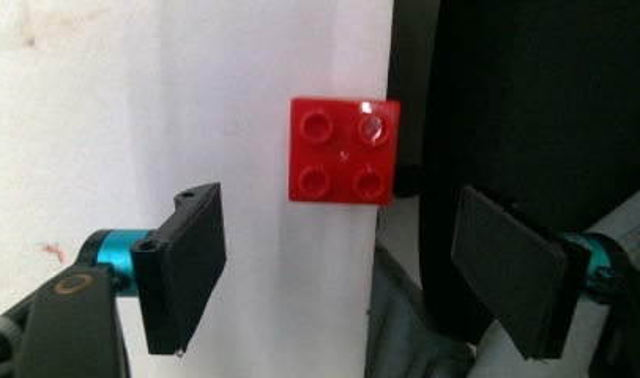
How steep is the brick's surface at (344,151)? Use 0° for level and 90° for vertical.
3 degrees
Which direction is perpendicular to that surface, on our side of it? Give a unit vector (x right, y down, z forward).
(0.02, 0.24, -0.97)
